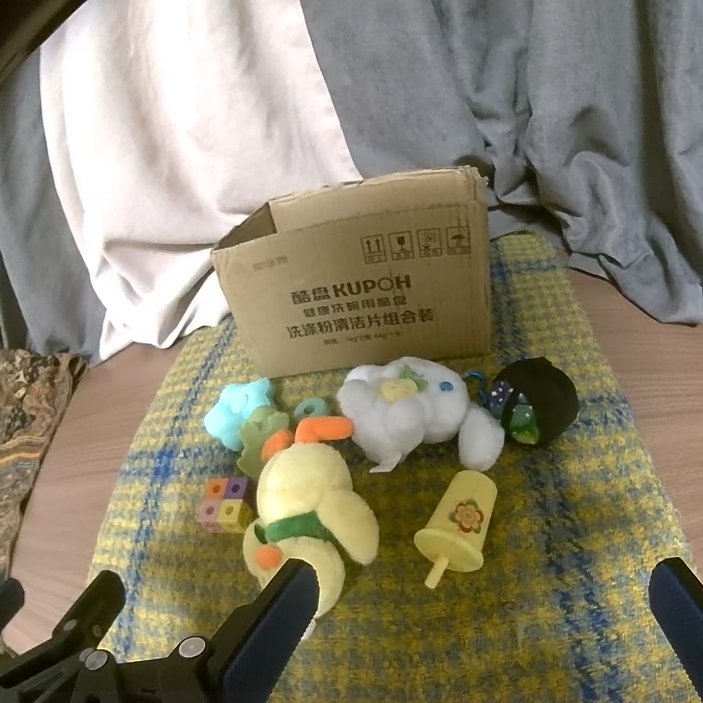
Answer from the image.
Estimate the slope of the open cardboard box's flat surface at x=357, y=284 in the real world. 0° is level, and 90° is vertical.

88°

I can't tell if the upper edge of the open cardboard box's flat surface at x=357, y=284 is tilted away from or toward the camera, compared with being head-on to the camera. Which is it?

toward the camera

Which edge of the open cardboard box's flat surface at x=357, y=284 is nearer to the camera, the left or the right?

the right edge

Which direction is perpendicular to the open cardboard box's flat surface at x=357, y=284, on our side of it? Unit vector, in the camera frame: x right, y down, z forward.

[-0.16, 0.63, -0.76]

